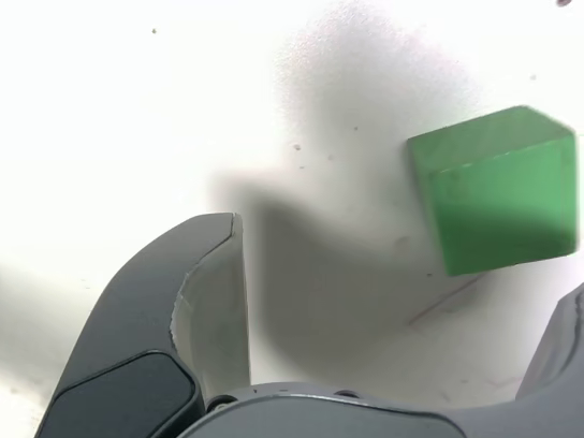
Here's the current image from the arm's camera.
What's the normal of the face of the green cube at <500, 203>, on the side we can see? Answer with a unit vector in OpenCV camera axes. x=-0.10, y=0.42, z=-0.90
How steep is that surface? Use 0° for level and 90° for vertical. 2 degrees
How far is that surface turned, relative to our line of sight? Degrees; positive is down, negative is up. 24
